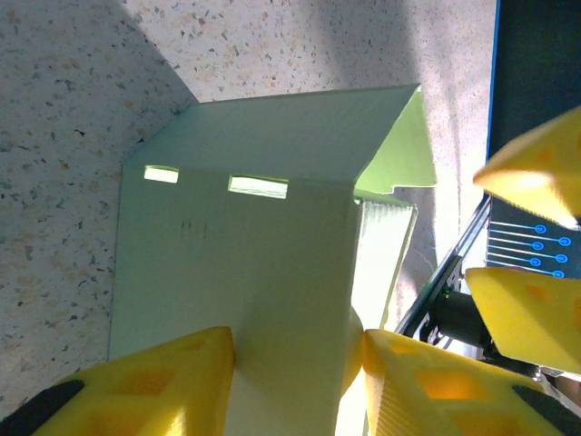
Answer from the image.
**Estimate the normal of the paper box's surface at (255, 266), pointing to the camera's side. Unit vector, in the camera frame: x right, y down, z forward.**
(-0.61, 0.04, -0.79)

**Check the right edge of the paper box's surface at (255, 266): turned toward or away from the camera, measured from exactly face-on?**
Toward the camera.

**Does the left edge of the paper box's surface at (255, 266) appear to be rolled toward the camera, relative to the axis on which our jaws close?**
No.

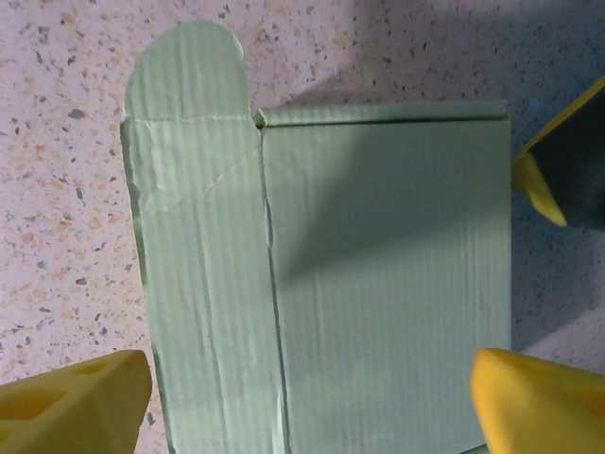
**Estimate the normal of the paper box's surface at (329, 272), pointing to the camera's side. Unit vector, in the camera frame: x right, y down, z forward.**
(0.31, 0.10, -0.94)

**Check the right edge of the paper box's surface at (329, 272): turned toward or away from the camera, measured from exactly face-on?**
Away from the camera.

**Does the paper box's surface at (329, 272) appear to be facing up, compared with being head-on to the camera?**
No.

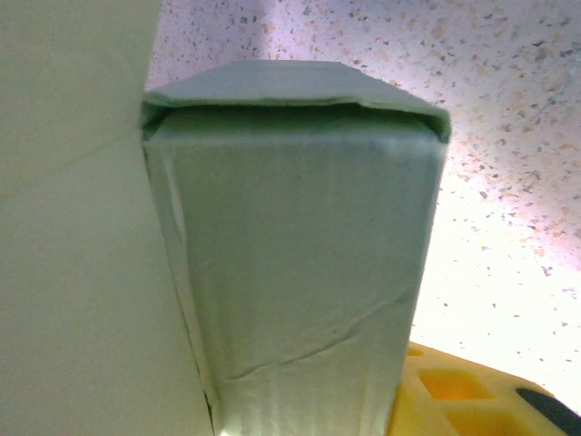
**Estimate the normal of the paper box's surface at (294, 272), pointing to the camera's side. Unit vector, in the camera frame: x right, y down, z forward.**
(0.01, 0.44, -0.90)

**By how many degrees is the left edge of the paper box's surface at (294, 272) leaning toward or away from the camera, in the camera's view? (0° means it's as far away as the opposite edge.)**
Toward the camera by 2 degrees.

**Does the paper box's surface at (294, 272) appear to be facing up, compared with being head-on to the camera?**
No.

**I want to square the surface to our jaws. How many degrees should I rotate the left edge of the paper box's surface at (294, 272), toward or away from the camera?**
Turn it away from the camera by 1 degree.

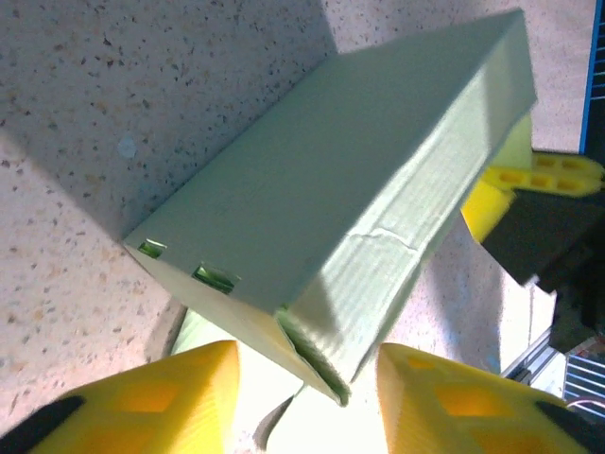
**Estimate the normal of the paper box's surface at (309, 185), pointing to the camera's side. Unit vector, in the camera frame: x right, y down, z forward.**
(-0.44, -0.69, -0.57)

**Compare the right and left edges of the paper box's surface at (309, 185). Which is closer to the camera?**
The right edge.

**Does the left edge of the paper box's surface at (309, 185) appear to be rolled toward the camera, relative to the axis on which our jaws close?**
No.

